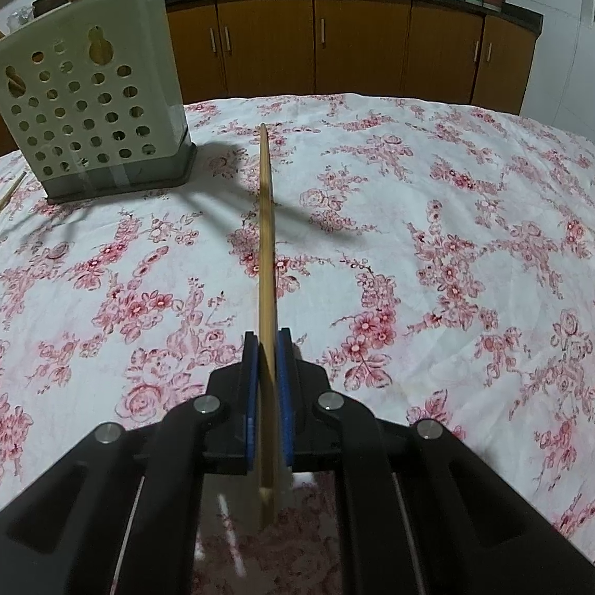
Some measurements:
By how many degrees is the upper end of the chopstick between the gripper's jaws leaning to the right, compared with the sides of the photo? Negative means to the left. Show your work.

Ends: upper x=264, y=124; lower x=269, y=527
Result: -1

